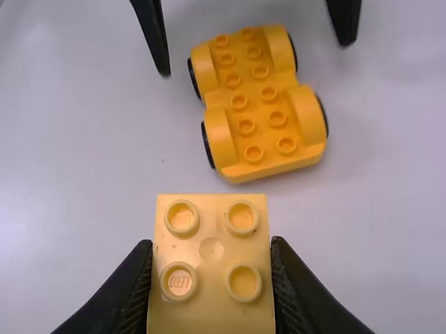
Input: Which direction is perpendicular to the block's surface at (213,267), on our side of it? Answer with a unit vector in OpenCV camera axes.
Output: x=-0.03, y=-0.40, z=-0.92
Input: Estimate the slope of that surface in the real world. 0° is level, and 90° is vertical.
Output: 8 degrees
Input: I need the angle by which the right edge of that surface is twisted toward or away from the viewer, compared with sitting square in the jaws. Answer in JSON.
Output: {"direction": "toward", "degrees": 3}
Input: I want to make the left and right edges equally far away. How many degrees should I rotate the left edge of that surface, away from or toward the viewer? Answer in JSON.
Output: {"turn": "toward", "degrees": 3}
